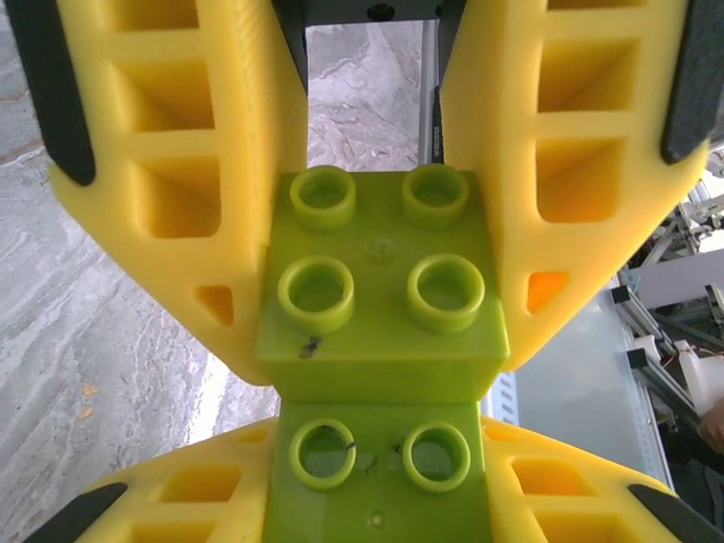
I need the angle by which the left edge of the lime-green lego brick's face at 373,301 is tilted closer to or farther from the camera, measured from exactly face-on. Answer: 2 deg farther from the camera
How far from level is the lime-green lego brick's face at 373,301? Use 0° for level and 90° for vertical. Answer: 49 deg
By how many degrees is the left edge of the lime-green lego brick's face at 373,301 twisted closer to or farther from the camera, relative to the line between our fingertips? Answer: 2 deg farther from the camera
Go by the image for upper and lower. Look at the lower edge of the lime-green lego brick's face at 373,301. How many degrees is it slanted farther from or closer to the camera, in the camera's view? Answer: 24 deg closer to the camera
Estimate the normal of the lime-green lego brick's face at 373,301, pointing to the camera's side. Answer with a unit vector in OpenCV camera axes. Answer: [-0.06, -0.47, -0.88]
